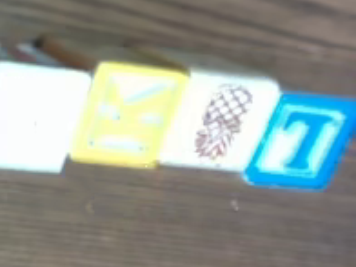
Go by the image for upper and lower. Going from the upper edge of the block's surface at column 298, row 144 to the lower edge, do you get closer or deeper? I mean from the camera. deeper
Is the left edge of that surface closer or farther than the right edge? closer
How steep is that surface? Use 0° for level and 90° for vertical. 3°
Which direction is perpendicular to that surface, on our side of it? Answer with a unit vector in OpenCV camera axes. x=0.58, y=0.41, z=-0.71
